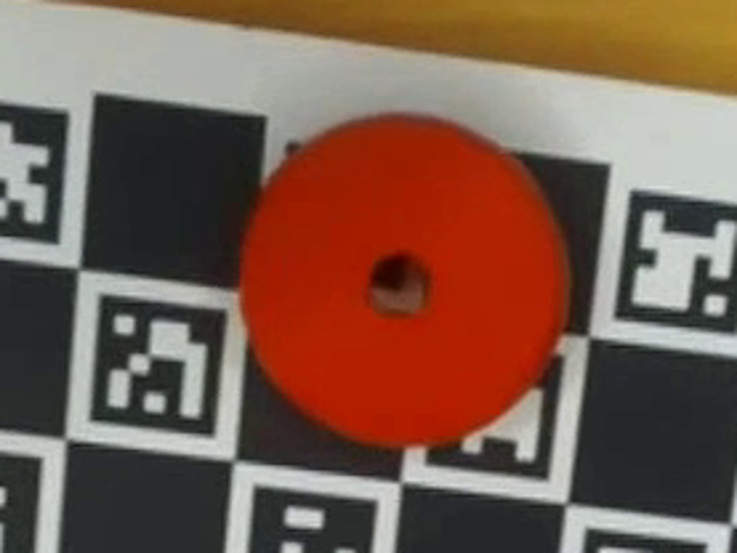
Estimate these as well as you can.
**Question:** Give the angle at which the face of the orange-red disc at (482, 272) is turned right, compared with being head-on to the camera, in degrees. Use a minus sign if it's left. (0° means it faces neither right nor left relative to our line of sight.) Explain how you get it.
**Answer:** Normal (right, down, forward): [-0.08, -0.03, -1.00]
Result: -2

